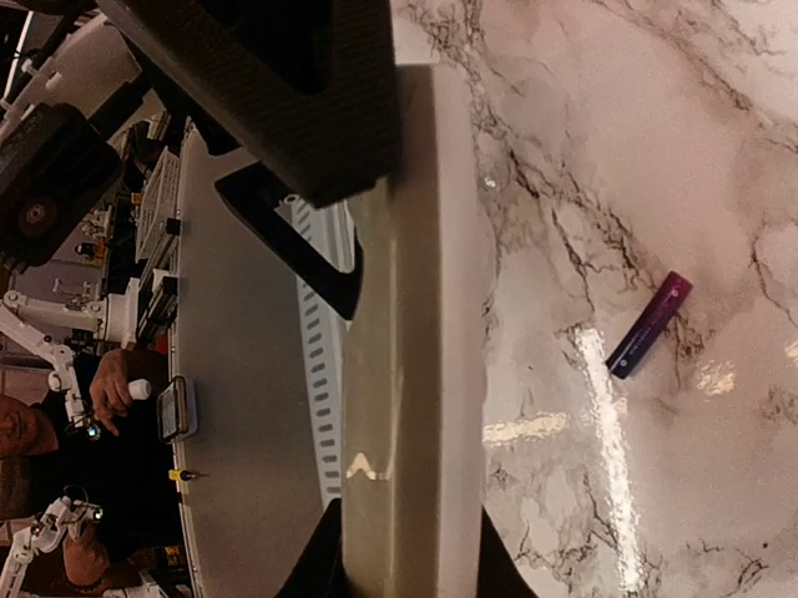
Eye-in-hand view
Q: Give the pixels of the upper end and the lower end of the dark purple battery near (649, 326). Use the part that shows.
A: (683, 277) and (612, 373)
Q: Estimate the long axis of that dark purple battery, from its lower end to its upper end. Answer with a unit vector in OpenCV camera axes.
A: (0.47, -0.80, -0.38)
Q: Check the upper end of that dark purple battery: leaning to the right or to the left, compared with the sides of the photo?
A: Right
